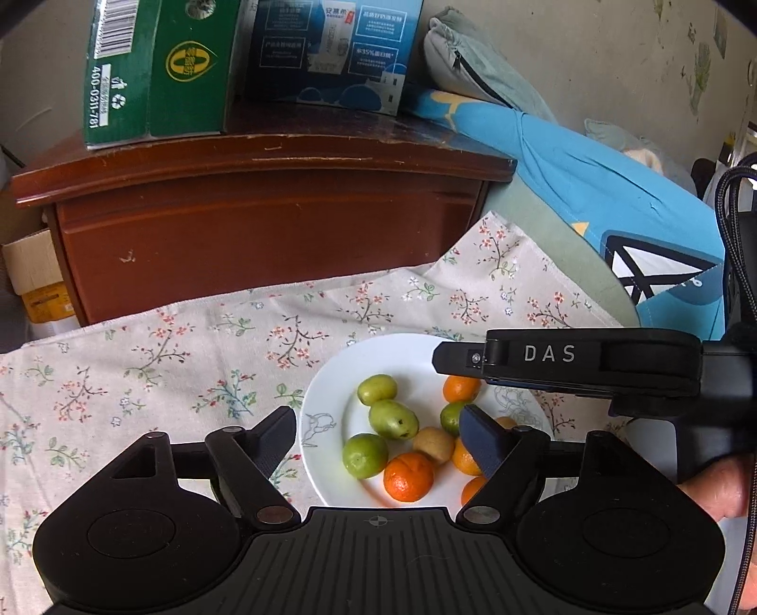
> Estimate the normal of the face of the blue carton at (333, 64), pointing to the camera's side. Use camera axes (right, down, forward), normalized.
x=0.00, y=0.61, z=-0.79
